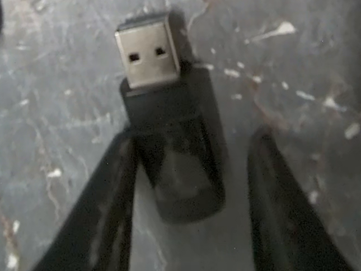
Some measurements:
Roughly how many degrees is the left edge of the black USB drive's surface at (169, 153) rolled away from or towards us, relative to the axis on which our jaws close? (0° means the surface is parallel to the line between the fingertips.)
Away by 3 degrees
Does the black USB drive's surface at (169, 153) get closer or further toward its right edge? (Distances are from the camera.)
Closer
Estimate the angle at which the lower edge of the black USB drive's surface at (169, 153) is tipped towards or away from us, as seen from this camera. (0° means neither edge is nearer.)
Away by 41 degrees
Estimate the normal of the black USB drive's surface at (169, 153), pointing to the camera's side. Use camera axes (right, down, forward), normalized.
x=-0.10, y=0.63, z=-0.77
